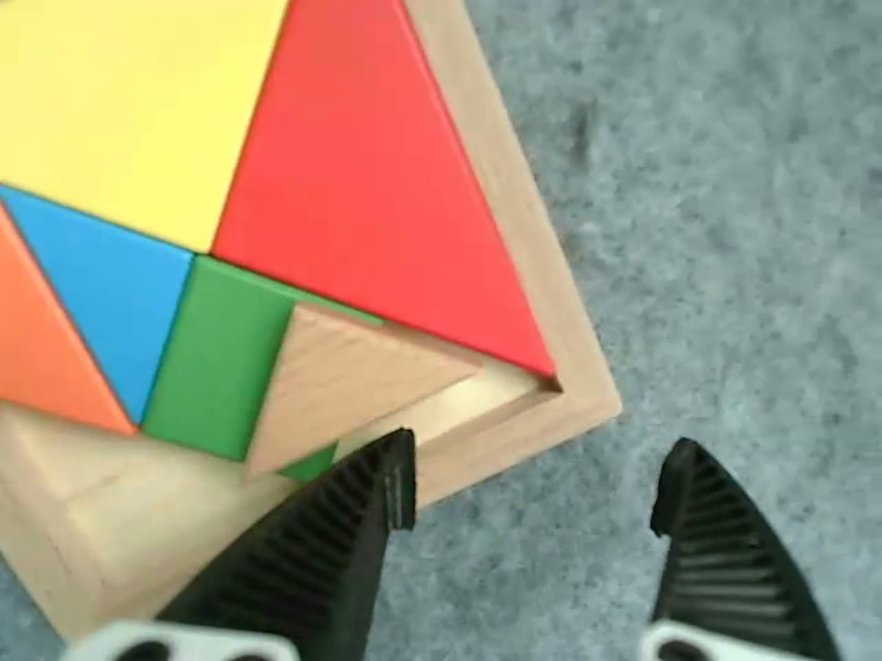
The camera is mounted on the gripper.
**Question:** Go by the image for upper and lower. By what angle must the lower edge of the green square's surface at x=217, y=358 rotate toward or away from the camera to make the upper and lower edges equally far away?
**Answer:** Turn it toward the camera by 14 deg.

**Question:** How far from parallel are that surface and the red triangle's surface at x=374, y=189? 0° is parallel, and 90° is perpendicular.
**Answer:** 1 deg.

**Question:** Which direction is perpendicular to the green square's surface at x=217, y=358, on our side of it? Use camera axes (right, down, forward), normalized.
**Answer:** x=0.10, y=0.19, z=-0.98

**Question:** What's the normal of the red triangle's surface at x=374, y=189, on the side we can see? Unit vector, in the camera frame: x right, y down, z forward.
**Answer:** x=0.12, y=0.19, z=-0.97

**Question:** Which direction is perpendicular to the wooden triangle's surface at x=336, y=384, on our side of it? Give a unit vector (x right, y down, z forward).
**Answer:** x=0.12, y=0.23, z=-0.97

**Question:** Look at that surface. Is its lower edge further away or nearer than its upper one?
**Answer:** Further away.

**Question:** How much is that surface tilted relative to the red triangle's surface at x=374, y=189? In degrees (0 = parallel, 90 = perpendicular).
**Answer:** 2 deg.

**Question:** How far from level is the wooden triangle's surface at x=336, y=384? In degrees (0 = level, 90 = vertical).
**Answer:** 3 deg.

